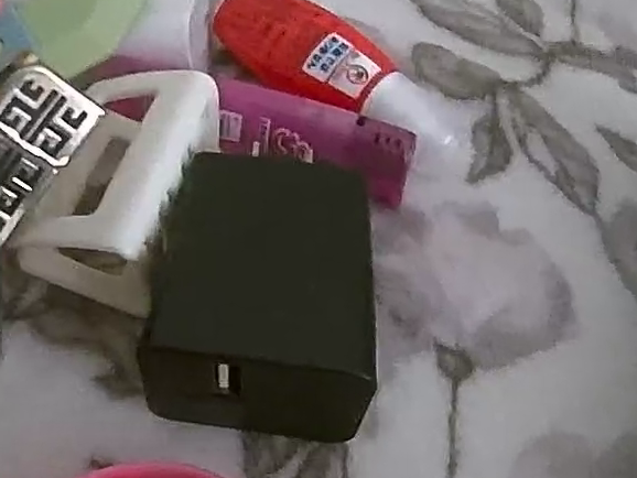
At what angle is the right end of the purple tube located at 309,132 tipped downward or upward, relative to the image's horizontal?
15 degrees downward
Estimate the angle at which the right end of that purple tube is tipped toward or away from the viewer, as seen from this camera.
12 degrees toward the viewer
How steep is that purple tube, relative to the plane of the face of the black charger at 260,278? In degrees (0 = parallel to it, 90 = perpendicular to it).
3 degrees
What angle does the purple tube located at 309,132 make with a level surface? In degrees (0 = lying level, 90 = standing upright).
3 degrees
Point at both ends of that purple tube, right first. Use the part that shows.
413,163 and 202,107
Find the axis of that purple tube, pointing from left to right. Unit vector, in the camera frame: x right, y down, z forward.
(0.95, 0.28, -0.15)
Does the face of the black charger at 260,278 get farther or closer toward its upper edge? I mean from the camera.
farther
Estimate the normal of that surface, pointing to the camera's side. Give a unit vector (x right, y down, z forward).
(0.12, -0.63, -0.77)
